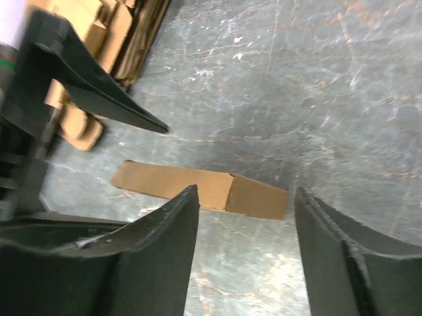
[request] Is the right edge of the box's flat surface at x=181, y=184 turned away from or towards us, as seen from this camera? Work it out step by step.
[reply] Normal (right, down, forward): x=-0.59, y=-0.35, z=-0.72
Result: towards
